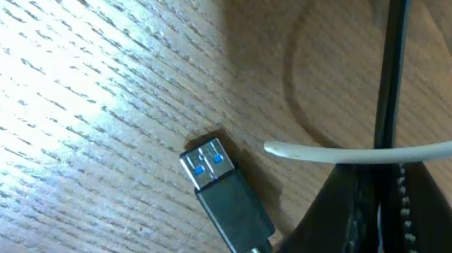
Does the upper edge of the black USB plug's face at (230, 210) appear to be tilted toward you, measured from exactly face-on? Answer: yes
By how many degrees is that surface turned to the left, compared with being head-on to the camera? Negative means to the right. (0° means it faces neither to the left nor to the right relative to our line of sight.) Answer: -13
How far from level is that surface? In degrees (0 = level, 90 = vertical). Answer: 16 degrees
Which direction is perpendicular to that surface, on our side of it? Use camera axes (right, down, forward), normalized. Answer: [0.18, 0.24, -0.95]
